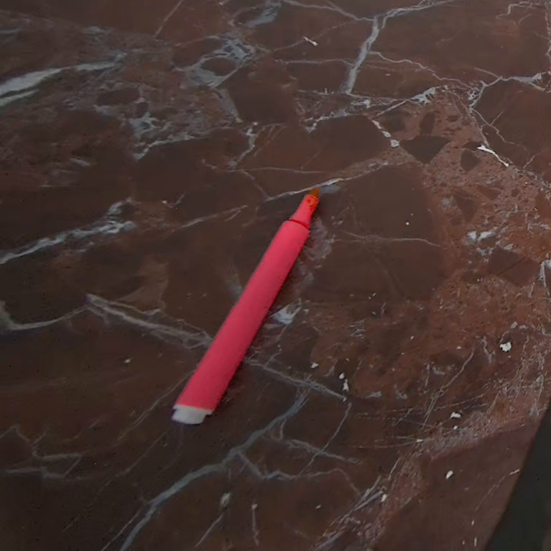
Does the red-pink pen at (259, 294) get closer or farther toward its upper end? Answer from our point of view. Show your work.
Ends: upper (317, 189); lower (187, 424)
Axis, lower to upper (right, down, forward): (0.38, -0.89, 0.23)
Result: Farther
